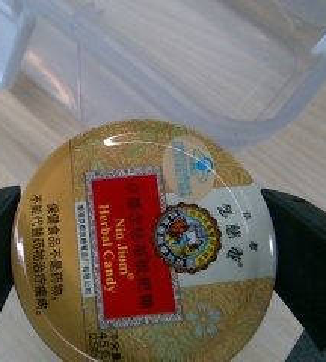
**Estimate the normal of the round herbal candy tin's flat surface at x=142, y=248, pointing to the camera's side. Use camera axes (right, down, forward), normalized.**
[0.17, -0.21, -0.96]

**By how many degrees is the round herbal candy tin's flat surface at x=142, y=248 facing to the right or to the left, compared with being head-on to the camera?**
To the right by 6 degrees.

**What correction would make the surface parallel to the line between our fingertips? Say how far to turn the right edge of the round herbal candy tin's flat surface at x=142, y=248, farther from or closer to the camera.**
0 degrees.

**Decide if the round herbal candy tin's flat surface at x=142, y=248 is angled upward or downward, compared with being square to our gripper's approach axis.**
Upward.

